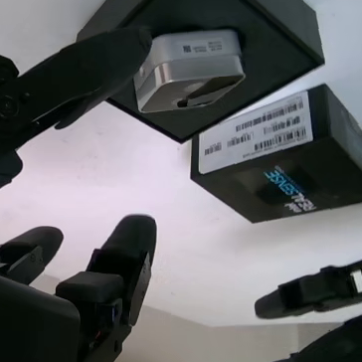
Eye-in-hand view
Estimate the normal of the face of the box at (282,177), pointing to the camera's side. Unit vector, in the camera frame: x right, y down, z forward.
x=-0.07, y=0.85, z=-0.51

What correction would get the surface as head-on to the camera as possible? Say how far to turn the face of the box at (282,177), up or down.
turn it up by 58°

